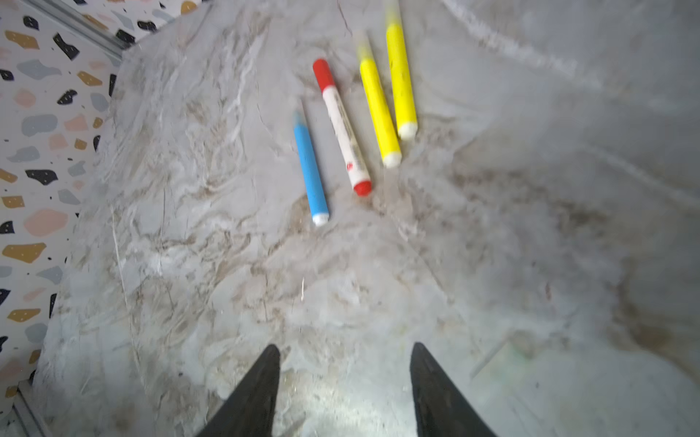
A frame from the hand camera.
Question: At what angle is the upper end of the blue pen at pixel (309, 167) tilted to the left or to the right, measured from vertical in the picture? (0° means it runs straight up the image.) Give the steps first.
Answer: Ends: upper (295, 103); lower (322, 225)
Result: Left by 12 degrees.

